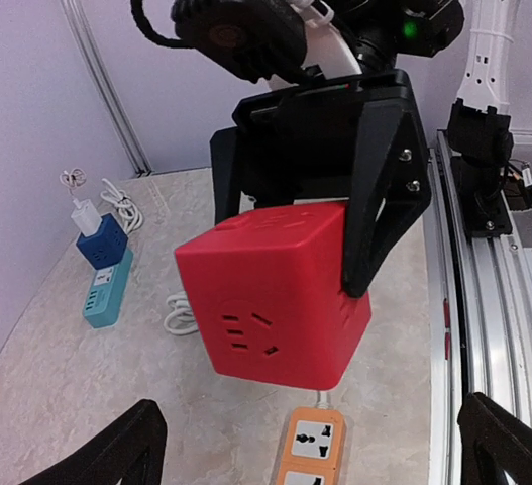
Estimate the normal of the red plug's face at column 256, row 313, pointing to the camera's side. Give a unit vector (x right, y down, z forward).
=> (-0.47, 0.36, -0.81)
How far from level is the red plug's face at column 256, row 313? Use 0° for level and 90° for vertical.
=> 66 degrees
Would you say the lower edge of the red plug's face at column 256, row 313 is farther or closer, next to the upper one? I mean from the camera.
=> farther
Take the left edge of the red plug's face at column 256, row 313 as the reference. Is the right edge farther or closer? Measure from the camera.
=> closer
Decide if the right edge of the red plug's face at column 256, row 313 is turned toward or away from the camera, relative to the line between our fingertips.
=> toward
